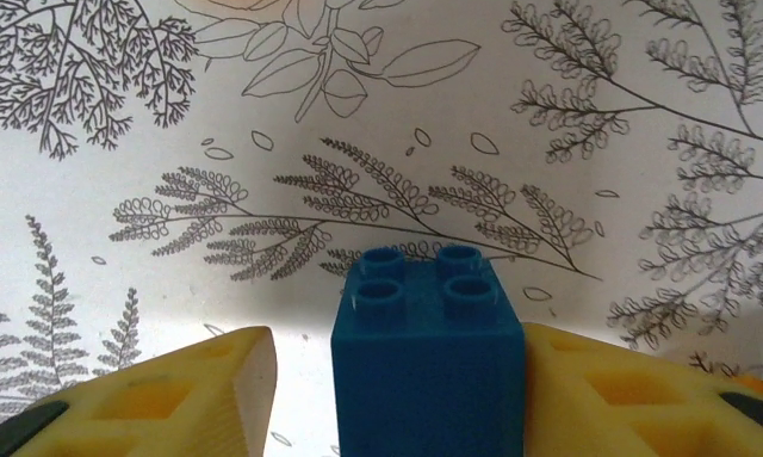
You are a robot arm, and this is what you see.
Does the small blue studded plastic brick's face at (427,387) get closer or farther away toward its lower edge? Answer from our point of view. farther away
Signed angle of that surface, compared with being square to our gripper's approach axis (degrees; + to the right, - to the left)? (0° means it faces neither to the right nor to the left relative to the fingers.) 0
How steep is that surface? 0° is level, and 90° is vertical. 3 degrees
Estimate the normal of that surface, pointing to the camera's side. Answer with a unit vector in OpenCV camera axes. [0.00, 0.27, -0.96]
